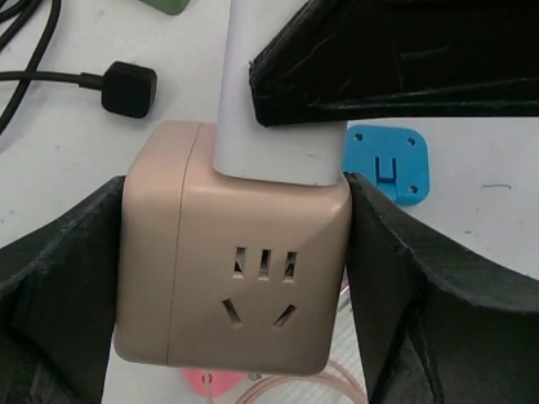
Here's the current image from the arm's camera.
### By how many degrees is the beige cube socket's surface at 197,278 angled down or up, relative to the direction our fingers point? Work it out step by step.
Normal (right, down, forward): [0.01, 0.38, -0.93]
Fingers: [-0.01, -0.86, 0.50]
Result: 38° up

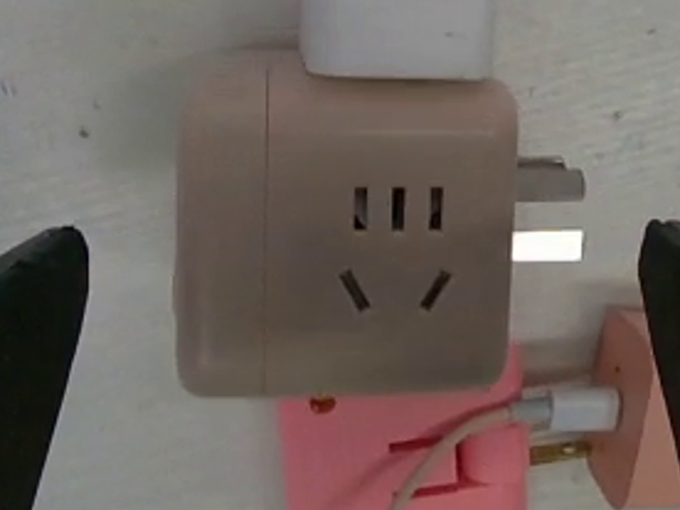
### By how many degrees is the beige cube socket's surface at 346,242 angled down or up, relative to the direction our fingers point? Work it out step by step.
Normal (right, down, forward): [0.05, 0.33, -0.94]
Fingers: [0.04, -0.85, 0.52]
Result: 40° up

